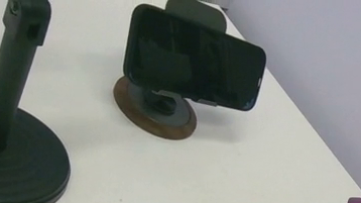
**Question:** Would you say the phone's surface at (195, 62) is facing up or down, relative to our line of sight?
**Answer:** down

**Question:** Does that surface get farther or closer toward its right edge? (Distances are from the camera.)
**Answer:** farther

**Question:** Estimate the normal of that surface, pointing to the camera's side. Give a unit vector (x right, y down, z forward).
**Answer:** x=0.41, y=0.22, z=-0.89

